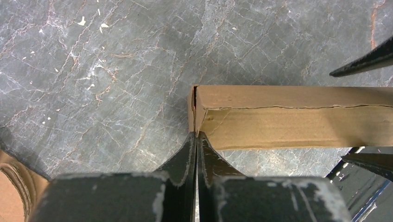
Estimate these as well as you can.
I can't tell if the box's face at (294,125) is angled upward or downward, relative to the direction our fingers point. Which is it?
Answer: up
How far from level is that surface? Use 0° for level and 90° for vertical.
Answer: 14 deg
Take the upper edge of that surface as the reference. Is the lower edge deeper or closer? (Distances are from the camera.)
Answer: deeper
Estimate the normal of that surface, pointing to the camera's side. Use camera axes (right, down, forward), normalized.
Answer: (0.07, 0.20, -0.98)
